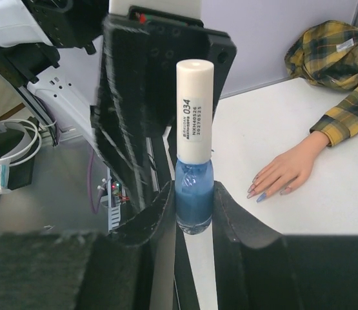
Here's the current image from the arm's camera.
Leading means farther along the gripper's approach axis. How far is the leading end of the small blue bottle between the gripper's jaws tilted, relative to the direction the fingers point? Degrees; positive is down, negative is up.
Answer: -64
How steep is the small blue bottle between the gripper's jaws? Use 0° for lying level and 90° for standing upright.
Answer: 62 degrees
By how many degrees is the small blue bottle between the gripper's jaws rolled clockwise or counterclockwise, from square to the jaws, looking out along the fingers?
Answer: 0 degrees
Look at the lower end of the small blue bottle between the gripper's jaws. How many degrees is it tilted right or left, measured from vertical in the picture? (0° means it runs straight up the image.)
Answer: Right by 1 degree
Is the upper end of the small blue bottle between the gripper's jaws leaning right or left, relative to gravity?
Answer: Right
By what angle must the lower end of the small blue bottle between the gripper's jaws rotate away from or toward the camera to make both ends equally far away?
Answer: Turn it toward the camera by 25 degrees
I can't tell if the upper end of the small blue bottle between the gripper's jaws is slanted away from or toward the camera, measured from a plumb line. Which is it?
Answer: Away from the camera
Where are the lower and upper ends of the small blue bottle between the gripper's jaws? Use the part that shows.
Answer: (195, 234) and (193, 59)
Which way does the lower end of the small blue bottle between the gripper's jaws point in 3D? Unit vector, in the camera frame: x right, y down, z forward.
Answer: x=0.04, y=0.92, z=0.40
